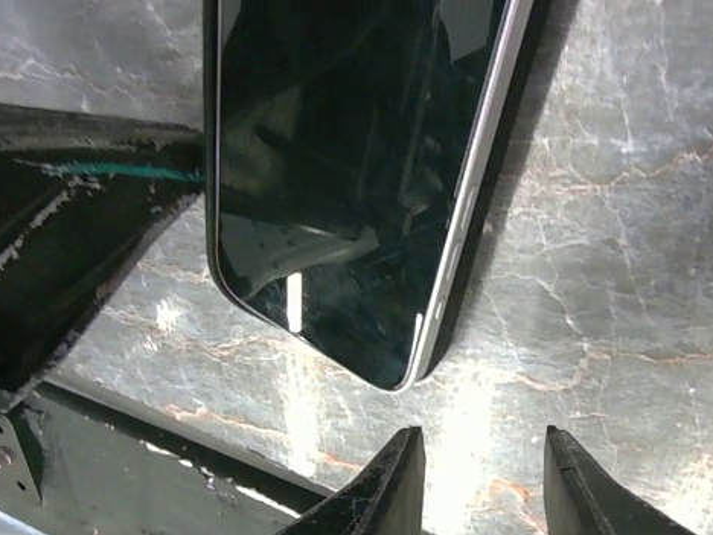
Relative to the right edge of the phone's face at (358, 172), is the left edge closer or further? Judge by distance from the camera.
further
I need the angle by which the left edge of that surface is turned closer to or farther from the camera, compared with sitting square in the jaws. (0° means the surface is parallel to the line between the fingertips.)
farther from the camera by 21 deg
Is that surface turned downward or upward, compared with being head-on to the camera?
downward
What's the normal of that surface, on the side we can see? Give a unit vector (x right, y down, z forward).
x=-0.51, y=0.41, z=-0.75
